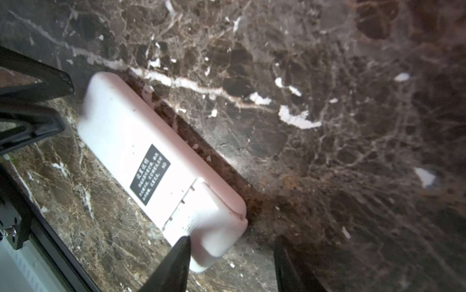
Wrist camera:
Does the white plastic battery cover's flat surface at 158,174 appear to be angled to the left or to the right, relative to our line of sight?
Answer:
left
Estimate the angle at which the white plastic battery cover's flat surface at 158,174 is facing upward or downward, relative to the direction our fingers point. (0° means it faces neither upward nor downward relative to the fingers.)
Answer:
18 deg up
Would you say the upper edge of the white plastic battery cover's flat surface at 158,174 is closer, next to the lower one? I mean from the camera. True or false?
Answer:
true
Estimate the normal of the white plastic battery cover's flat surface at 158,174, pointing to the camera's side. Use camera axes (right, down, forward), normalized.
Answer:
x=-0.33, y=0.11, z=-0.94
